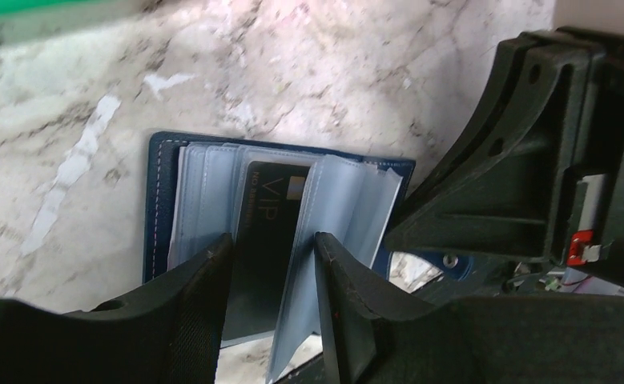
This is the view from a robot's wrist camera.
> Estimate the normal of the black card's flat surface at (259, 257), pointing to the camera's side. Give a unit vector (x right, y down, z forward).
[0.43, 0.32, -0.84]
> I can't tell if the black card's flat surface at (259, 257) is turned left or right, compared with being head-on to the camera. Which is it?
right
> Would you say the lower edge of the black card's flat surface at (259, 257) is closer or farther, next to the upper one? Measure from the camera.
farther
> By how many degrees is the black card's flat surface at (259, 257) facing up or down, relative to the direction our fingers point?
29 deg up
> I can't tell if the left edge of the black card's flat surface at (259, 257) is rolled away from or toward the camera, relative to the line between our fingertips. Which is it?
toward the camera
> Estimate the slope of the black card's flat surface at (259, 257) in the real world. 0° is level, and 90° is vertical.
10 deg
